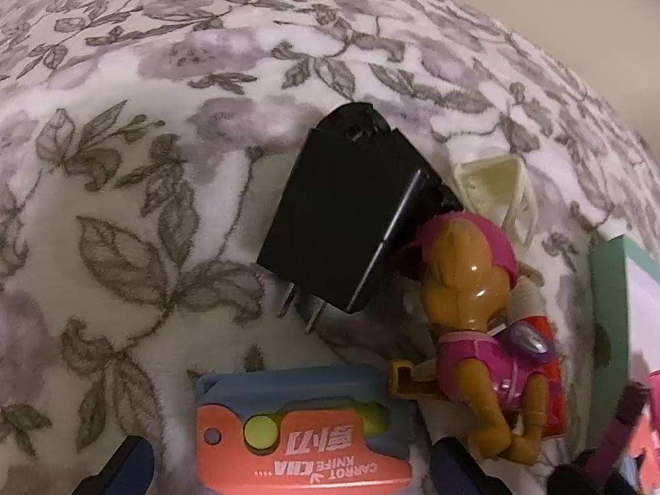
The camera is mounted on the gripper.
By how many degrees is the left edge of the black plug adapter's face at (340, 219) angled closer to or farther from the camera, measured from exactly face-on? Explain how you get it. Normal (right, down, forward): x=-0.30, y=-0.03, z=-0.95
Result: farther by 16 degrees
